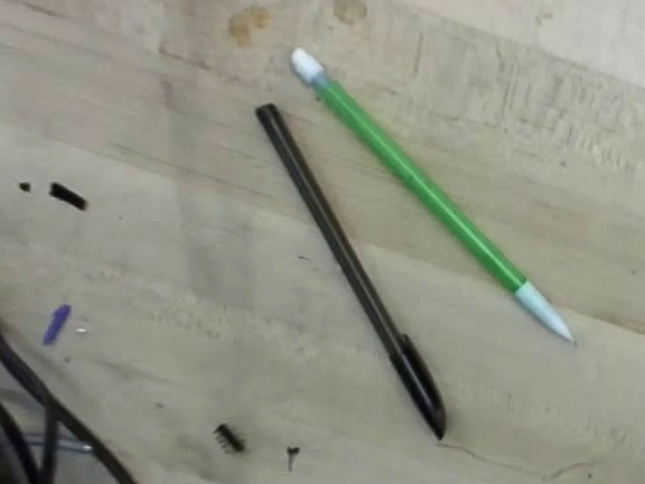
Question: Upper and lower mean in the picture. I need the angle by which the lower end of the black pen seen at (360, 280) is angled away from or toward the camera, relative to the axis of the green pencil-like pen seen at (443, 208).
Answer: 9° away

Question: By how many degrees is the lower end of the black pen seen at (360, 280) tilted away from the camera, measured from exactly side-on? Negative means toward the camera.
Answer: 5

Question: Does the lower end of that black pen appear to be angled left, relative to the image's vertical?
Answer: Nope

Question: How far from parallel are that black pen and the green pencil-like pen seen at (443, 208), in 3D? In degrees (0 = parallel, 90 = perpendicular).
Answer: 19°

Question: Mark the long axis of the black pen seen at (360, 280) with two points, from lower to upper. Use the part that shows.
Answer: (447, 434) and (260, 106)

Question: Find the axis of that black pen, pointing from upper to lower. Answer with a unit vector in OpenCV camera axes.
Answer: x=0.46, y=0.88, z=0.04

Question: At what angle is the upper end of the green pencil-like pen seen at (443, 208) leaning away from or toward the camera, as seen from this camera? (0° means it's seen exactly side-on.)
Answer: 4° away

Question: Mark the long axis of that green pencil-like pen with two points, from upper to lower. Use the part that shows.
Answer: (292, 53) and (573, 342)

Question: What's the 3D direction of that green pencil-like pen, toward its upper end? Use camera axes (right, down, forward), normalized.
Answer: x=-0.70, y=-0.70, z=0.13

